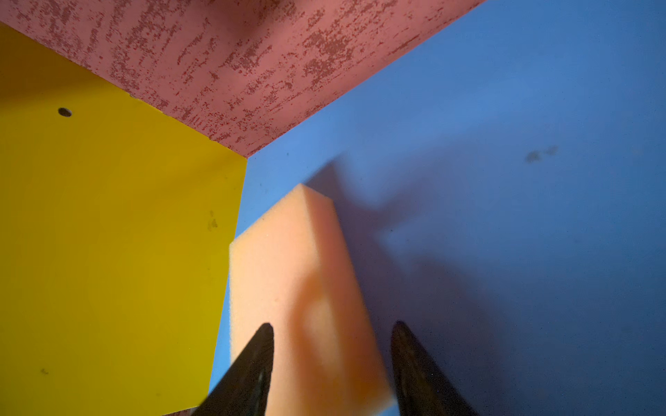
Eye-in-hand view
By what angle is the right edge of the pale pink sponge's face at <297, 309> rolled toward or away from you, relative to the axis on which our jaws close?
38° toward me
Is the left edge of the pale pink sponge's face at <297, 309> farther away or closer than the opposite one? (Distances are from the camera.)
Farther away
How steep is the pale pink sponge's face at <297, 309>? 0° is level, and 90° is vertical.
1°
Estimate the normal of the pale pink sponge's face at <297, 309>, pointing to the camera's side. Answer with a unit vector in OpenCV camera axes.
(-0.60, -0.32, -0.74)
